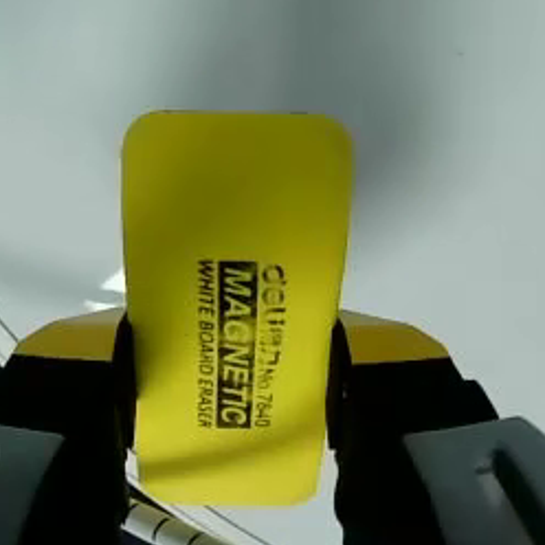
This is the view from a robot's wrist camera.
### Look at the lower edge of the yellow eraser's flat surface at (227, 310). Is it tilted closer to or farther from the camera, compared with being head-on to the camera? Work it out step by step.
Normal (right, down, forward): [0.08, 0.30, -0.95]
Result: Farther

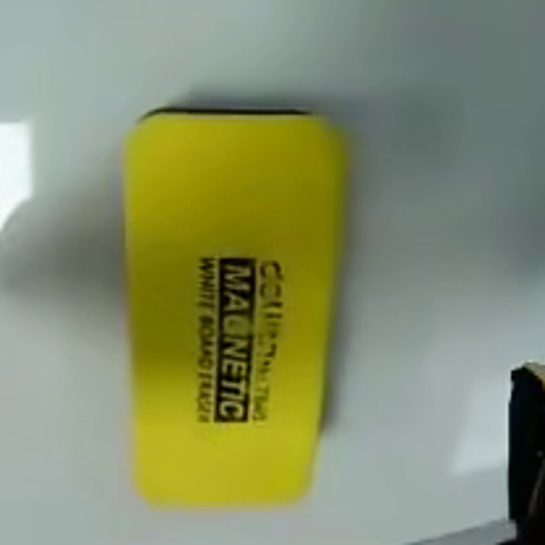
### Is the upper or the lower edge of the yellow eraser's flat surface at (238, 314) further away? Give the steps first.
Normal (right, down, forward): [0.12, 0.31, -0.94]
Result: Lower

